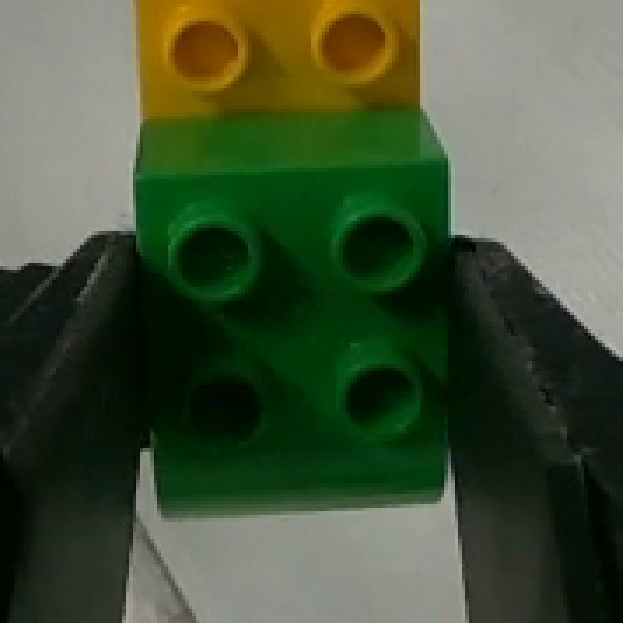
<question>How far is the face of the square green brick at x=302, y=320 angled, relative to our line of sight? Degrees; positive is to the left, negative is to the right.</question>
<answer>-1</answer>
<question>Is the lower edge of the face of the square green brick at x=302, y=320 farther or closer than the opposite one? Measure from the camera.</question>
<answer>Farther</answer>
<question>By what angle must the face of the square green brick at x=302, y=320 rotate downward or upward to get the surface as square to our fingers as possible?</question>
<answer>Turn it 37 degrees downward</answer>
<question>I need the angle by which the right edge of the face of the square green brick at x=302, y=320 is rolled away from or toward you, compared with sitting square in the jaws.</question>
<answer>2 degrees away from me</answer>
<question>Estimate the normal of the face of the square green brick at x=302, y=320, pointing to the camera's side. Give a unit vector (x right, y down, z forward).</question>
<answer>[0.02, 0.38, -0.93]</answer>
